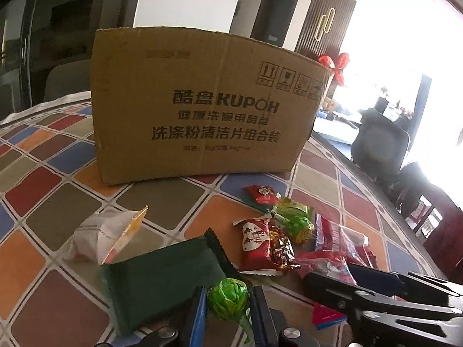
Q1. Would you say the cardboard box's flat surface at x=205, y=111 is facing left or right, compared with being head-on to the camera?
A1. Right

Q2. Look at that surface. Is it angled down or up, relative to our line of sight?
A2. Down

